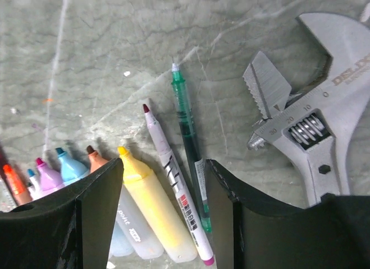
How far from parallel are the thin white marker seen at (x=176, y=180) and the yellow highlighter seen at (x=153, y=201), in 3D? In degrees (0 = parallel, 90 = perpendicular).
7°

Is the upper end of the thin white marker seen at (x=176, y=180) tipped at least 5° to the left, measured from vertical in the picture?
yes

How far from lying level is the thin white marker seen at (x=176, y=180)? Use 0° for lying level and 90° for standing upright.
1°

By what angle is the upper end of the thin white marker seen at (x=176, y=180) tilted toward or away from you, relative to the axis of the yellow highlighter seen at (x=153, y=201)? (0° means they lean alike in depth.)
3° toward

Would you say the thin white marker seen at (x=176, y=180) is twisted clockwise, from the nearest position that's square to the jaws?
no

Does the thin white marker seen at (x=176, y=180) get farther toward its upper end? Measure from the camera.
no

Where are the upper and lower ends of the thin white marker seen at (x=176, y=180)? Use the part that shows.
(x=145, y=103) and (x=210, y=265)

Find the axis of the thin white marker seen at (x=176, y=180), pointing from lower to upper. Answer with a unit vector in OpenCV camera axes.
x=-0.33, y=-0.90, z=-0.30

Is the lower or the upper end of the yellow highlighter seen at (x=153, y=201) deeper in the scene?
lower

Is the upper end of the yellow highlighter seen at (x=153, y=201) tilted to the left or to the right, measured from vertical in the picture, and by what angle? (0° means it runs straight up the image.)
30° left

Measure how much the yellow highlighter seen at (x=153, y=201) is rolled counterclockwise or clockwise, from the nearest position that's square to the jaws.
31° CCW

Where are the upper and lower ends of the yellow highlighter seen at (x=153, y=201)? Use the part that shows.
(x=120, y=145) and (x=189, y=262)

